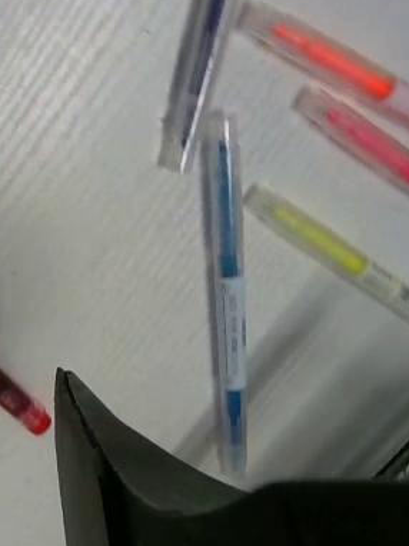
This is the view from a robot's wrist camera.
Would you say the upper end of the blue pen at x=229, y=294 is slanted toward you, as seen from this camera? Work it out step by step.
Ends: upper x=222, y=110; lower x=234, y=474
Axis, lower to upper (right, down, forward): [-0.06, -0.90, -0.44]
Result: Yes

